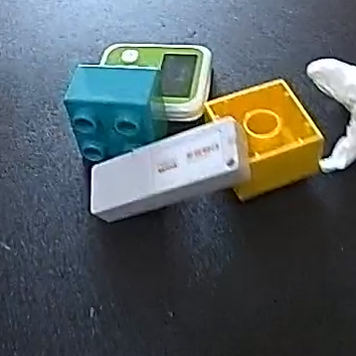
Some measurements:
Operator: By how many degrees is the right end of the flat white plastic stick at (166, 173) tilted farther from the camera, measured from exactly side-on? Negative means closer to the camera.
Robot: -22
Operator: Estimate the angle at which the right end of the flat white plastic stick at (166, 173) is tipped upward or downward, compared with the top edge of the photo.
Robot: Upward by 21°.
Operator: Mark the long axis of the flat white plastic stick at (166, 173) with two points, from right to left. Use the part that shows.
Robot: (245, 143) and (87, 203)
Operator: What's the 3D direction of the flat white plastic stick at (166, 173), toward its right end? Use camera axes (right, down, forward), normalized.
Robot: [0.88, -0.33, -0.36]
